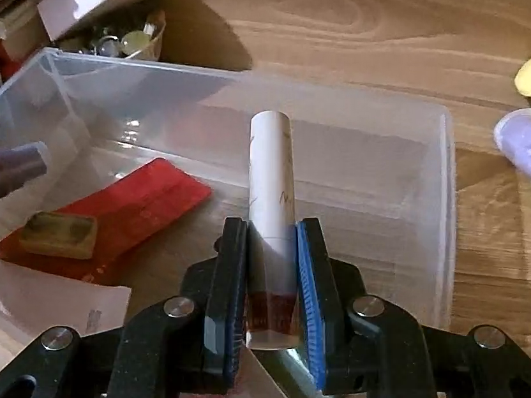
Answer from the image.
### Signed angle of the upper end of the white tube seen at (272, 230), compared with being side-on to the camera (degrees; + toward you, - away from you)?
-34

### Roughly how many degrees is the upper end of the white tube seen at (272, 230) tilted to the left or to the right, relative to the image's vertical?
right by 1 deg

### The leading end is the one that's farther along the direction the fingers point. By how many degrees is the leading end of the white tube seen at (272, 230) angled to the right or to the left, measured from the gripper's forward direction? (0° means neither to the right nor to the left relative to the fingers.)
right by 1 deg

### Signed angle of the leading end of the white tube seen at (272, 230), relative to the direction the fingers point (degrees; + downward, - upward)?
-31

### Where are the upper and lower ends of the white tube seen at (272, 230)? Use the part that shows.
(273, 111) and (271, 349)

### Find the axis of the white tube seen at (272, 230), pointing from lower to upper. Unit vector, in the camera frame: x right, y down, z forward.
[0.02, -0.82, 0.57]

